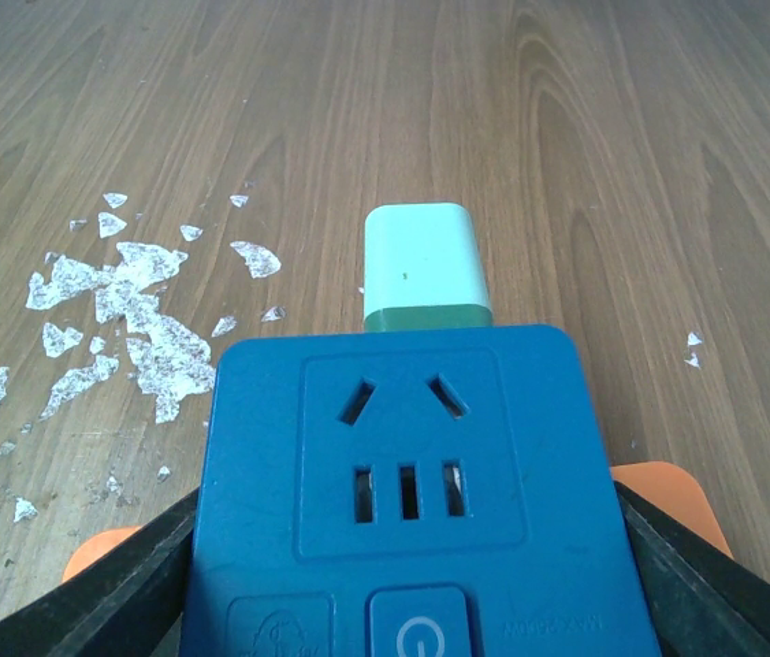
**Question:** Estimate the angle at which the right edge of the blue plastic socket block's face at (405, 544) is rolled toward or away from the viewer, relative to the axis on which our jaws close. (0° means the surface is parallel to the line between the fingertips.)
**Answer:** Away by 2 degrees

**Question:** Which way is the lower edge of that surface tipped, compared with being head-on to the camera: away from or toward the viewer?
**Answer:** Toward

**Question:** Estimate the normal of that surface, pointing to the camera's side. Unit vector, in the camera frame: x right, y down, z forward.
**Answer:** (-0.01, -0.56, -0.83)

